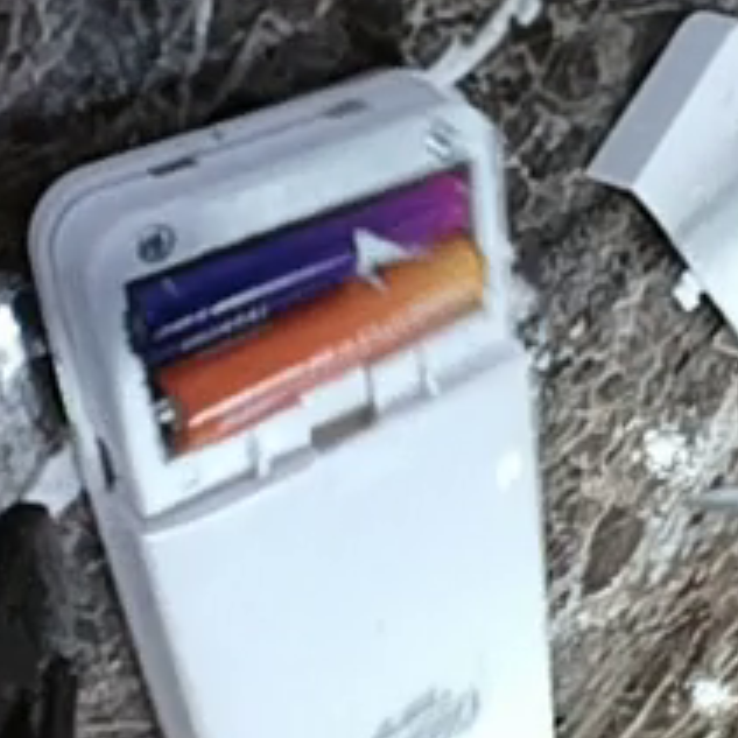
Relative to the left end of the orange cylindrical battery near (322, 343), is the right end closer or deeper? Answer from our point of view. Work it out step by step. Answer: Ends: right (483, 261); left (159, 420)
Axis, left to right (right, down, forward): x=0.80, y=-0.43, z=0.41
Result: deeper
